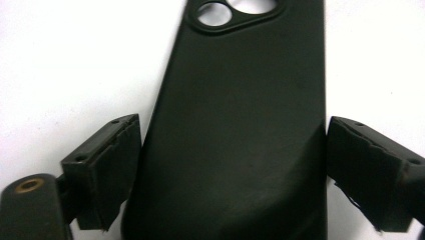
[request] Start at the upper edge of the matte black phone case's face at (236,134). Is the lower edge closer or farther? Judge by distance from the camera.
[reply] Closer
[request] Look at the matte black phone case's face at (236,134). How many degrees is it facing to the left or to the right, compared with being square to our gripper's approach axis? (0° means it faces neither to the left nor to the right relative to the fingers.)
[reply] To the left by 2 degrees
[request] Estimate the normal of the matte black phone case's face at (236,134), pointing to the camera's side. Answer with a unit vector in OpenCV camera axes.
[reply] (-0.03, -0.32, -0.95)
